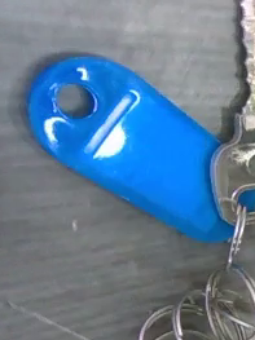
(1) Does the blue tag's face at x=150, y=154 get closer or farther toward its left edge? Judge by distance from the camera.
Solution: closer
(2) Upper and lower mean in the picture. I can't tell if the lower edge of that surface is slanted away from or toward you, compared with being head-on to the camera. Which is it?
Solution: away from me
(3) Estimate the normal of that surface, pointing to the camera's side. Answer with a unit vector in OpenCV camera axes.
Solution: x=0.39, y=0.22, z=-0.89
